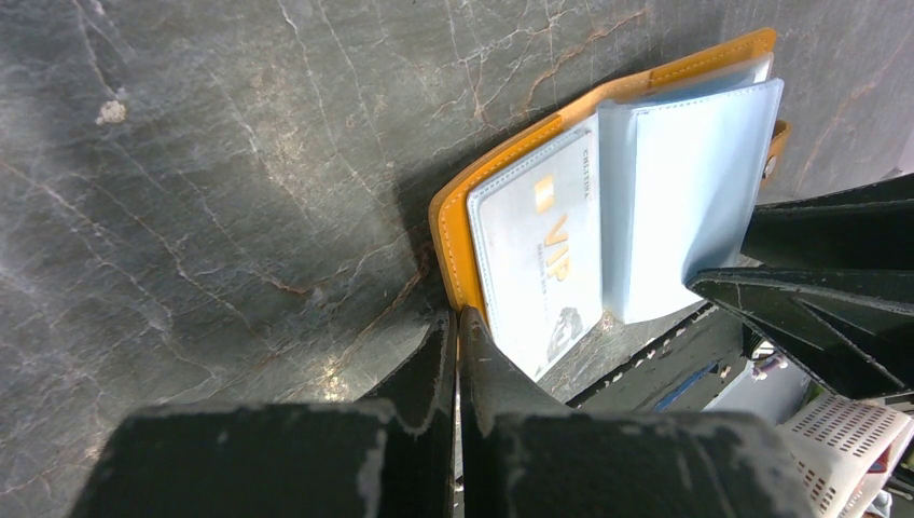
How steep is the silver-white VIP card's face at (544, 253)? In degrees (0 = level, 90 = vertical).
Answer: 4°
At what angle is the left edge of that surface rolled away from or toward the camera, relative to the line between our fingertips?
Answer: 41° toward the camera
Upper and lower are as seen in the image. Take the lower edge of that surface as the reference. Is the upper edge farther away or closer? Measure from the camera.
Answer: Closer
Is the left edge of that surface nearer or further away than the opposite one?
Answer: Nearer
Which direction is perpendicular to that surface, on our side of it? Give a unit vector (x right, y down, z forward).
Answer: x=0.65, y=0.33, z=-0.69
